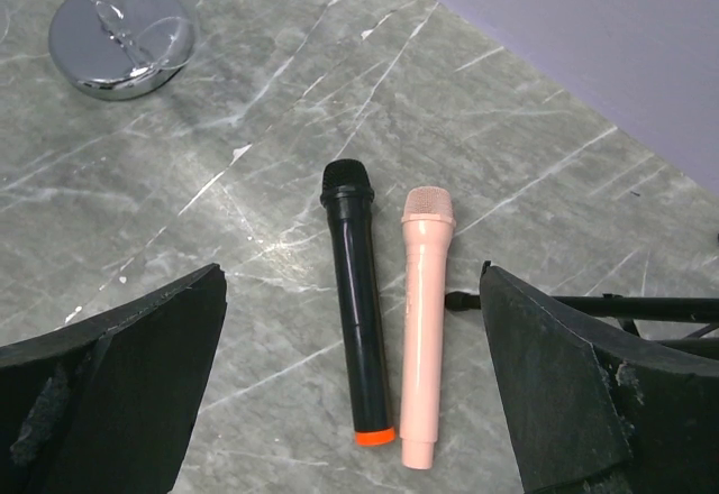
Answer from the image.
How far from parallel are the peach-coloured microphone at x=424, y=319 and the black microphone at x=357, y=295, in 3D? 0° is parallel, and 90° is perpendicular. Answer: 12 degrees.
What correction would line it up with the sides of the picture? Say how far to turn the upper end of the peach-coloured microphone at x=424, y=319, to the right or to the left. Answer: Turn it to the left by 3 degrees.
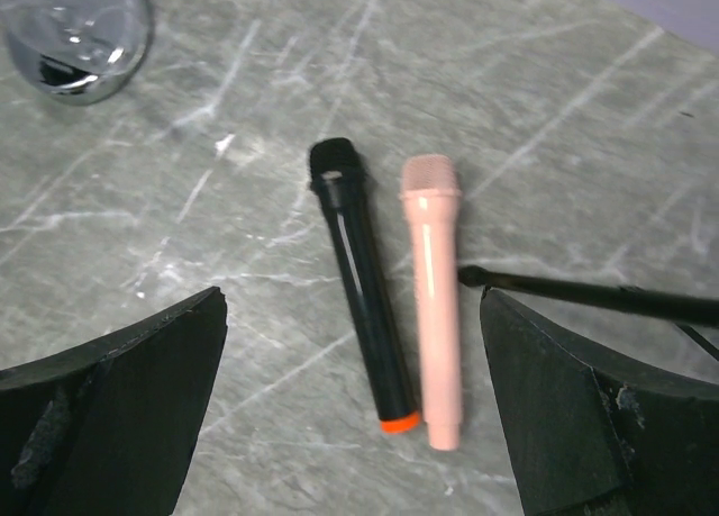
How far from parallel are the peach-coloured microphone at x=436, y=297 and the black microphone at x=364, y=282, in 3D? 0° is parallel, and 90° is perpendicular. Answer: 12 degrees.
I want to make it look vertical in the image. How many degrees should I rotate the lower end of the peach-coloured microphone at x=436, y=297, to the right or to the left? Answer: Turn it to the left by 3 degrees.
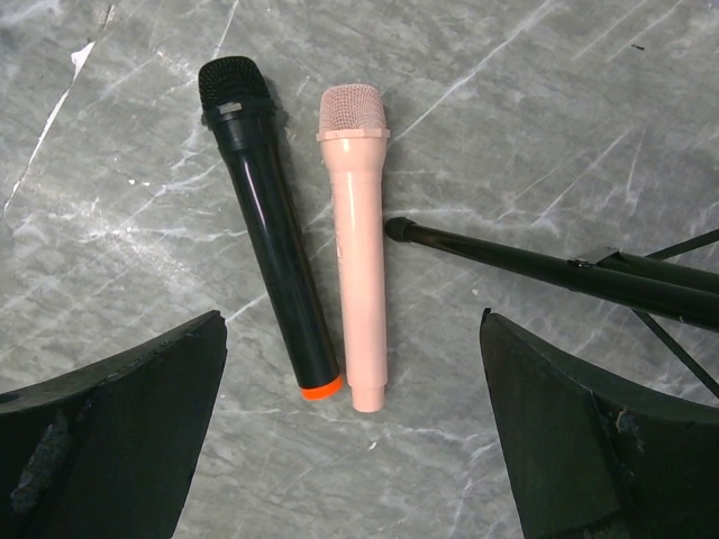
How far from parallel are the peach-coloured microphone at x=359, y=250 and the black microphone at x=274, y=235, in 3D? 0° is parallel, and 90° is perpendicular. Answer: 11 degrees.
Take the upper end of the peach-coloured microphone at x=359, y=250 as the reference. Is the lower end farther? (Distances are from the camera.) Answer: Yes.
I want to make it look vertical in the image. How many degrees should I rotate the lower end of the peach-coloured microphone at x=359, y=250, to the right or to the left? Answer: Turn it to the left by 3 degrees.
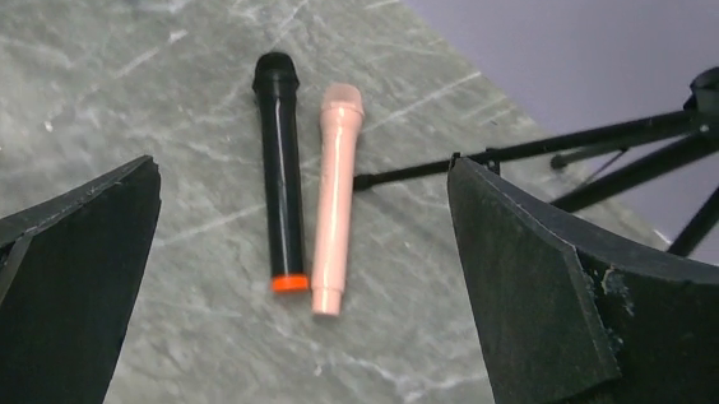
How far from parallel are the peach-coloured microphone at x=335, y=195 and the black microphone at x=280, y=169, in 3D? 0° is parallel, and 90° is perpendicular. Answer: 11 degrees.
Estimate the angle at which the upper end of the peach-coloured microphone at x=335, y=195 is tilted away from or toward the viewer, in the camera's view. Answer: Away from the viewer by 18 degrees.
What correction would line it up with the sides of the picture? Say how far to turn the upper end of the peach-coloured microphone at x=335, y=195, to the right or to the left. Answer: Turn it to the left by 4 degrees.
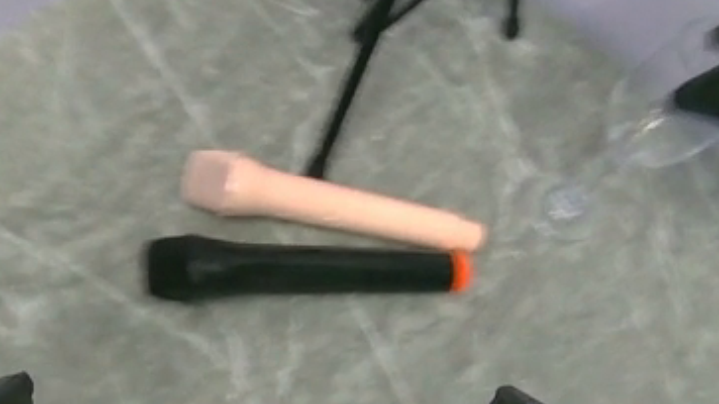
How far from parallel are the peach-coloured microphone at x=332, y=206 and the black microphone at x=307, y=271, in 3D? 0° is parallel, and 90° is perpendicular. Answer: 10 degrees.
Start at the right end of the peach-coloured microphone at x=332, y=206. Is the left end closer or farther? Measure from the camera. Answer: Closer.
